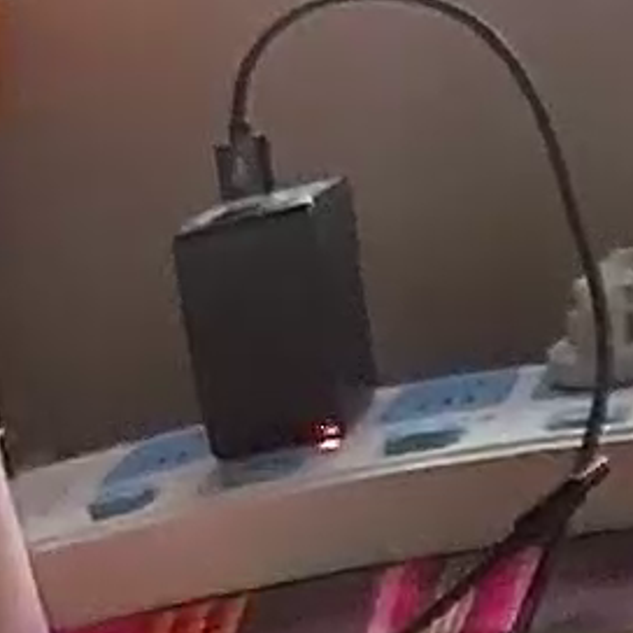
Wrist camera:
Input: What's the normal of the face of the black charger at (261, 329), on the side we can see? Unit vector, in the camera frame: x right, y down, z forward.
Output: (-0.15, 0.21, -0.97)
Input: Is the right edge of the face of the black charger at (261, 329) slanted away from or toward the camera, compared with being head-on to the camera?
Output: toward
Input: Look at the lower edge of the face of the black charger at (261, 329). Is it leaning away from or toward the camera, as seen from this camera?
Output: away
